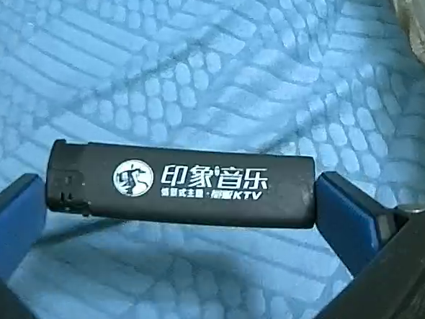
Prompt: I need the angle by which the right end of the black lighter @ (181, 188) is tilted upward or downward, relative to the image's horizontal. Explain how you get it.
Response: Ends: right (317, 194); left (45, 177)
Result: down by 4 deg

